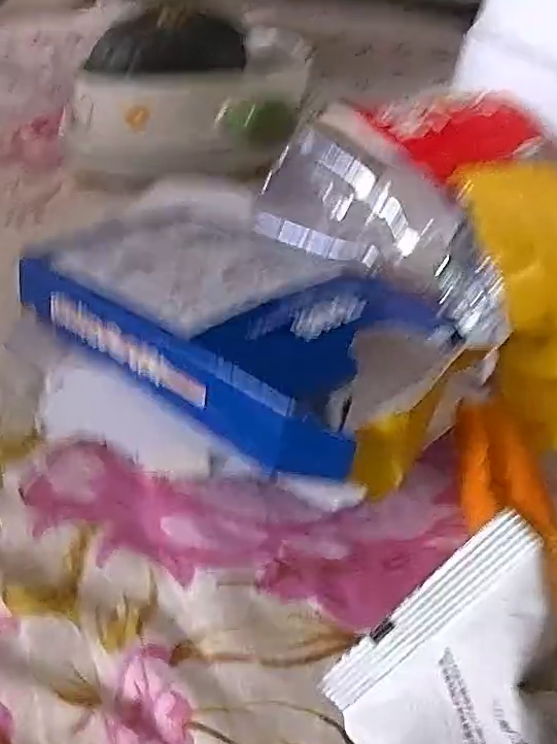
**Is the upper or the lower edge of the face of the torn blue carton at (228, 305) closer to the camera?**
Lower.

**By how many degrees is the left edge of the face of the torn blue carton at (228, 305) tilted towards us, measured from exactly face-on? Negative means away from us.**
3

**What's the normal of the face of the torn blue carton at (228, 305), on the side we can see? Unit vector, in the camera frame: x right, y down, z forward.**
[0.07, -0.83, -0.55]

